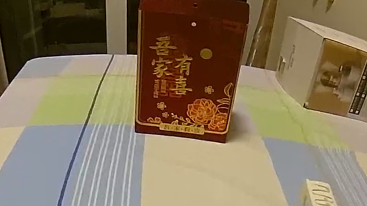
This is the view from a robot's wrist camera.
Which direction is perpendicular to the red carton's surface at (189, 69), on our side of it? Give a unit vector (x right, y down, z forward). (0.01, 0.40, -0.92)
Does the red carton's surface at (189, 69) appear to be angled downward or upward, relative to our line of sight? downward
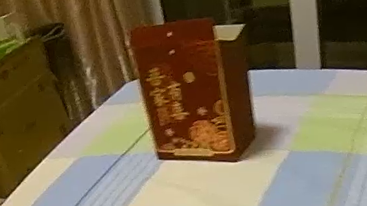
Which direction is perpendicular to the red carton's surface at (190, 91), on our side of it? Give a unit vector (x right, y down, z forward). (-0.45, 0.38, -0.81)
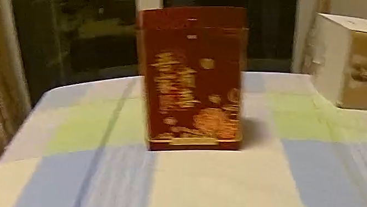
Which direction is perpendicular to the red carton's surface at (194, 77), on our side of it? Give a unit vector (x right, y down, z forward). (-0.08, 0.34, -0.94)
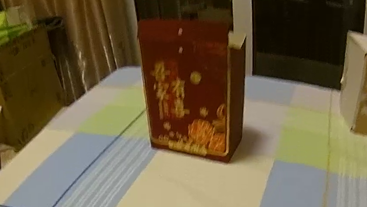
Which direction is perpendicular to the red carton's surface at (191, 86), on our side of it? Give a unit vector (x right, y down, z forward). (-0.40, 0.37, -0.84)
